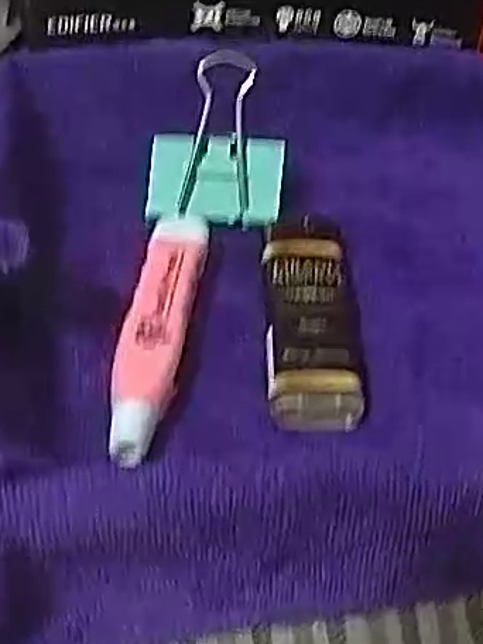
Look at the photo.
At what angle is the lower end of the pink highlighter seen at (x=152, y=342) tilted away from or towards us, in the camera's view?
towards by 47 degrees

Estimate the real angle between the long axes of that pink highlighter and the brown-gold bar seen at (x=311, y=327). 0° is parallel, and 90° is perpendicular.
6 degrees

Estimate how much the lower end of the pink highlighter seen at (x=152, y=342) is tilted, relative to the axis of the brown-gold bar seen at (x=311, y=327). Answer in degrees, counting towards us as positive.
-2

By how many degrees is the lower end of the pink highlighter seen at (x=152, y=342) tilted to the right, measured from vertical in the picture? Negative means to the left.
-13

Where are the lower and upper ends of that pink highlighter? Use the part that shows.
(x=126, y=465) and (x=182, y=219)

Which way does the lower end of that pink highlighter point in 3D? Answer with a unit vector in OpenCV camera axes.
x=-0.09, y=0.67, z=-0.74

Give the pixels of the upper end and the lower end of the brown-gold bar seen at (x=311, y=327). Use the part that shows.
(x=302, y=221) and (x=321, y=434)

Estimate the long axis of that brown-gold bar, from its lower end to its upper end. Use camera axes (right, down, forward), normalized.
x=-0.01, y=-0.66, z=0.75

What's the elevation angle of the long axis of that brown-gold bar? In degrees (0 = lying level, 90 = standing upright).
1 degree

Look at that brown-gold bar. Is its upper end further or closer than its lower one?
further

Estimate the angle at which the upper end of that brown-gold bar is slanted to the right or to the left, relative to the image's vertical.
left by 5 degrees

